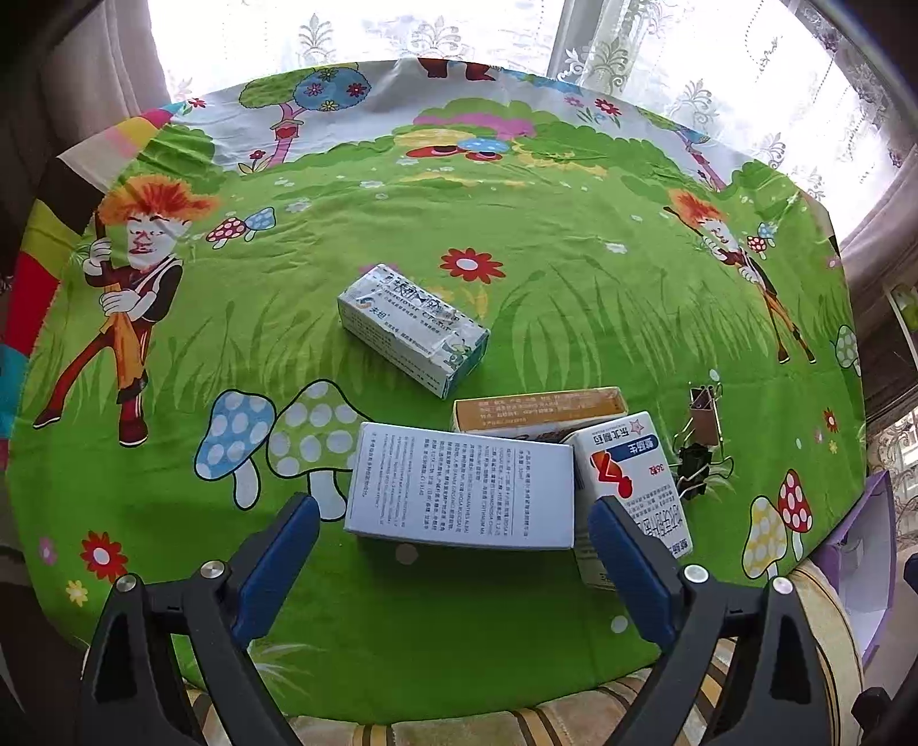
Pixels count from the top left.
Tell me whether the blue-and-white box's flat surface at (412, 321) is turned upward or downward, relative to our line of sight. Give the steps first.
Normal (right, down, forward): x=0.12, y=-0.48, z=-0.87
Result: upward
